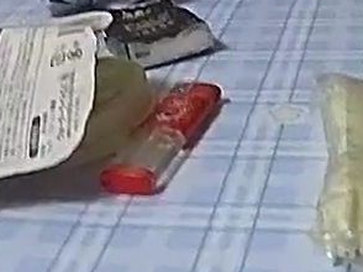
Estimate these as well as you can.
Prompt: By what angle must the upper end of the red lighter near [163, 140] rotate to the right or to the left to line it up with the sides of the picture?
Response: turn it to the left by 39°

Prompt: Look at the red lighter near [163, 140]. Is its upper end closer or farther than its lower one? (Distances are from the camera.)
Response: farther

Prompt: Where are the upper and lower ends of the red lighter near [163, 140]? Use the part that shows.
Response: [212, 81] and [115, 201]

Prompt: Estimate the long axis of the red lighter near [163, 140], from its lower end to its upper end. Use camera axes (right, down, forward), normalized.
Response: (0.41, -0.52, 0.75)

